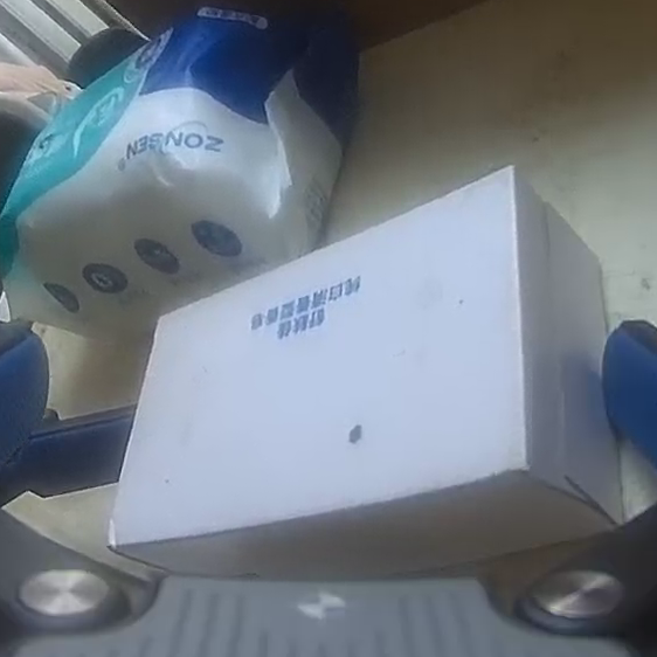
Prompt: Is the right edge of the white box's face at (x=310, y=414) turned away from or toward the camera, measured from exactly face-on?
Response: Toward

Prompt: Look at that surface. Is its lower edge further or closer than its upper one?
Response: Closer

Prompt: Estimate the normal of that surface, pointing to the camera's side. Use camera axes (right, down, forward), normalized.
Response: x=-0.52, y=-0.55, z=-0.66

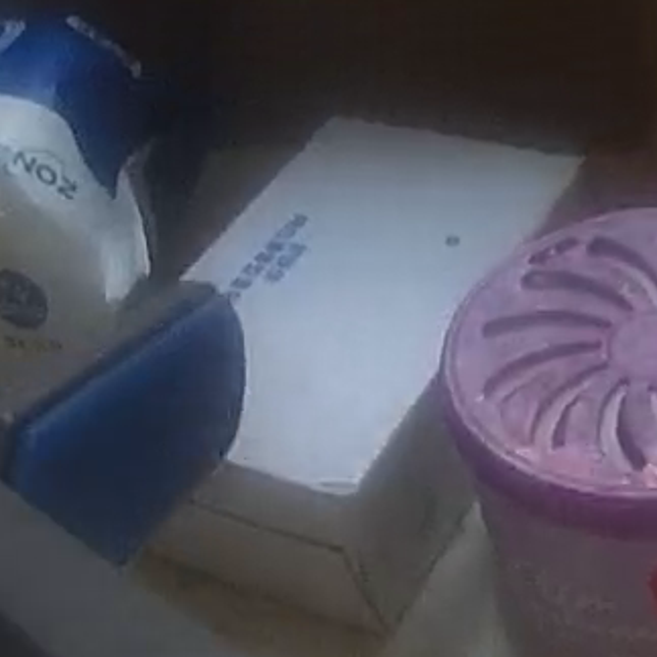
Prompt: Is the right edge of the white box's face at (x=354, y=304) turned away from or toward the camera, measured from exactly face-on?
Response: Toward

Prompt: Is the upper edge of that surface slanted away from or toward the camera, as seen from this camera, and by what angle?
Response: 50 deg away

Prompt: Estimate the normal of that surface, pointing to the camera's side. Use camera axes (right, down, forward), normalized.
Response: x=-0.20, y=-0.74, z=-0.64

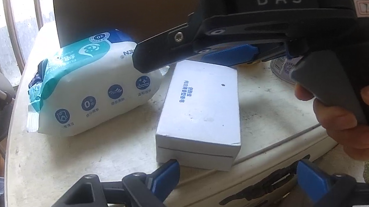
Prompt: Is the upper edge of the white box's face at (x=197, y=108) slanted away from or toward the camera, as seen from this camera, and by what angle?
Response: 46 deg away

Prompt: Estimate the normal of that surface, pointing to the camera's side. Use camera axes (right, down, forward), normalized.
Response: x=0.07, y=-0.73, z=-0.68

